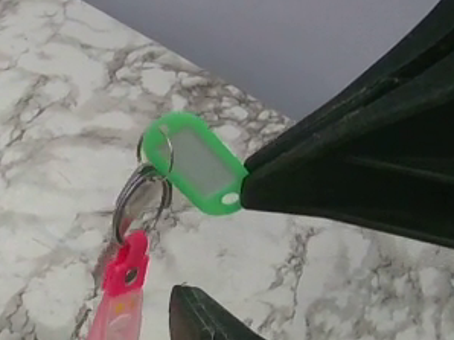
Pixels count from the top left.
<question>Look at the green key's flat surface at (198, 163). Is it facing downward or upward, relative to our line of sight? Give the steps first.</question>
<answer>Normal (right, down, forward): [0.30, 0.47, -0.83]
Result: Downward.</answer>
